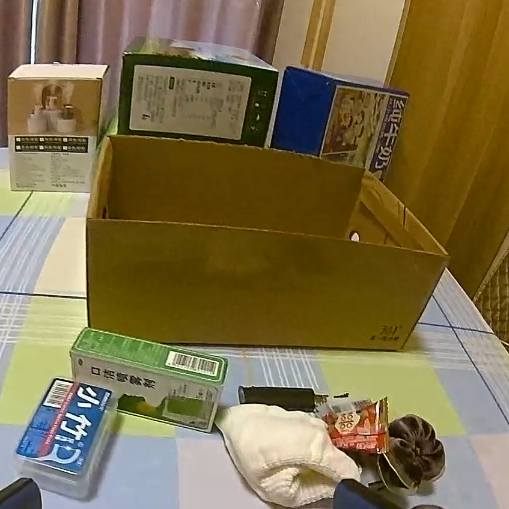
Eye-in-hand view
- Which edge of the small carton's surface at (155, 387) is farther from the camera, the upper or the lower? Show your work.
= Normal (right, down, forward): x=-0.06, y=0.44, z=-0.90
Result: the lower edge
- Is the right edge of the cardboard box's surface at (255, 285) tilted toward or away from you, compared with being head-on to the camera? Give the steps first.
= Normal (right, down, forward): x=0.20, y=0.55, z=-0.81
Result: away from me
